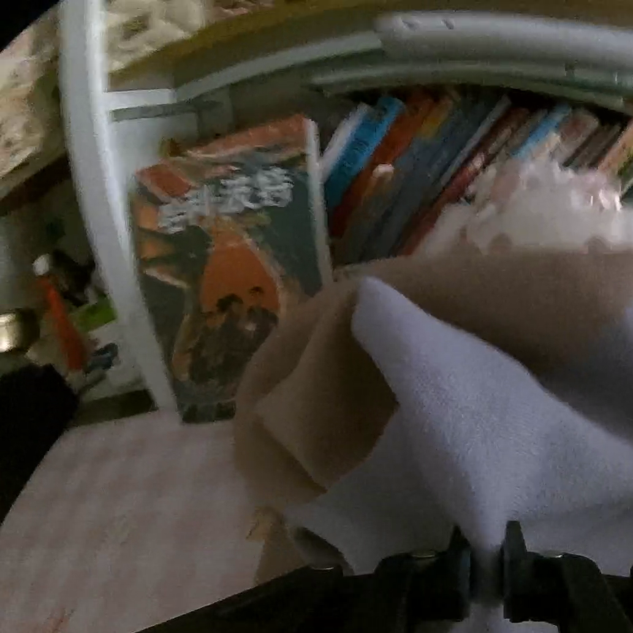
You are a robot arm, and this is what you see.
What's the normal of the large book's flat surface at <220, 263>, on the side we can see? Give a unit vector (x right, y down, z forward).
x=-0.40, y=0.22, z=-0.89
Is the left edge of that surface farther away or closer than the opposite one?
Farther away
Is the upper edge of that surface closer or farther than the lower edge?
Closer
